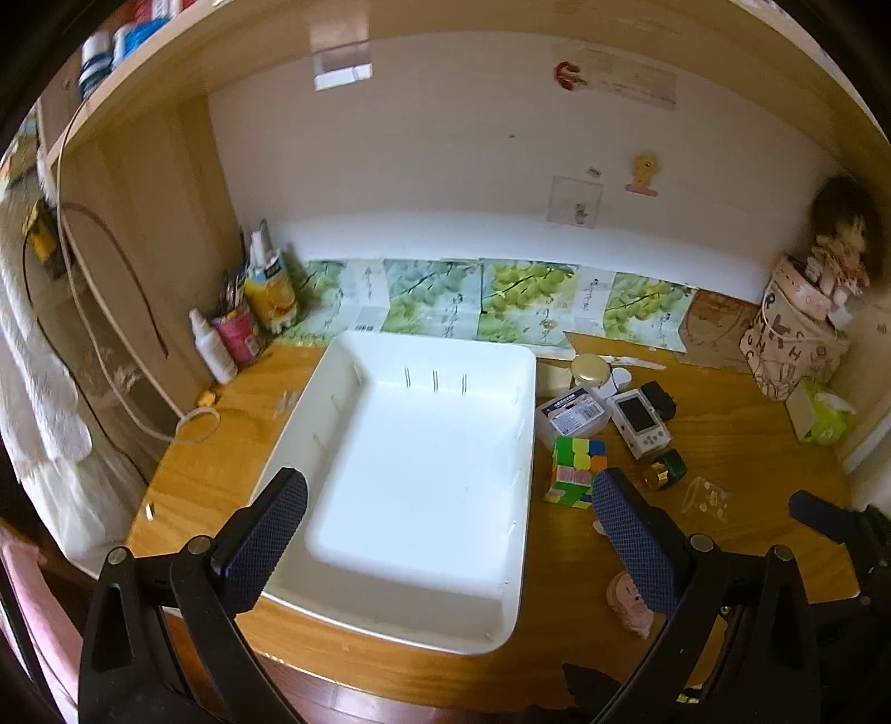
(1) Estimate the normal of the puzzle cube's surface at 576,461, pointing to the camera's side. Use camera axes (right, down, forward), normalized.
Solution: x=-0.03, y=-0.71, z=-0.70
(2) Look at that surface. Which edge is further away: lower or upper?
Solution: Upper.
